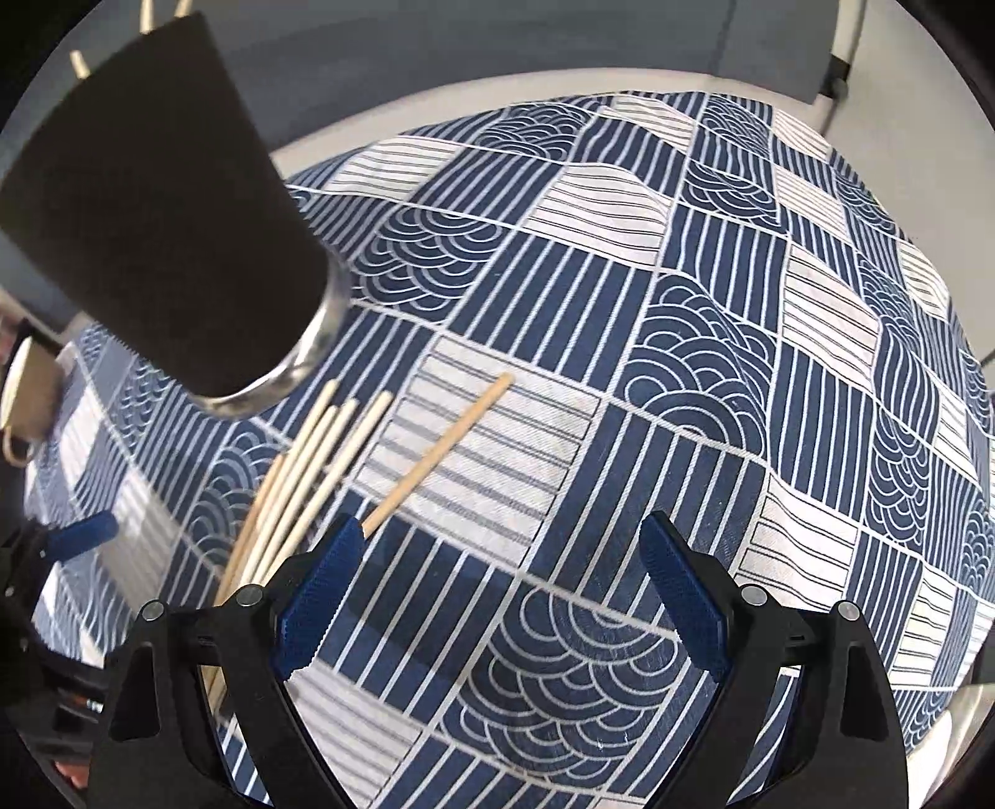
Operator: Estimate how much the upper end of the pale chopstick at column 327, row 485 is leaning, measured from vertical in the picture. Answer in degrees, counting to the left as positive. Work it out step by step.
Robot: Ends: upper column 390, row 392; lower column 270, row 580
Result: -33
